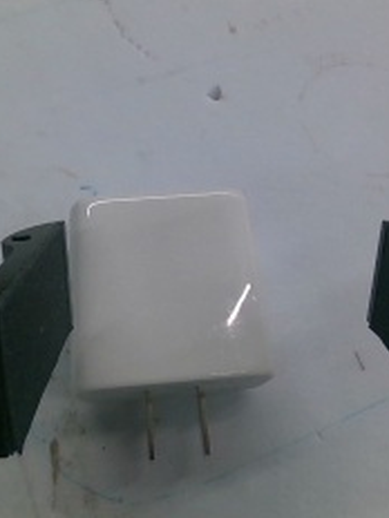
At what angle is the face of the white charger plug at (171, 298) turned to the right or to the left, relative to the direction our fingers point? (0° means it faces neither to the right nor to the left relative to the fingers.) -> To the right by 3°.
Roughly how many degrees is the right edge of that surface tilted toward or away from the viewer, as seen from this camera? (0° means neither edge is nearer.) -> Away from the viewer by 1°.
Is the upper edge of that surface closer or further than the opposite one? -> Further.
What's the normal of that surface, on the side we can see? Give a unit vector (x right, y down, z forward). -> [0.07, -0.40, -0.92]
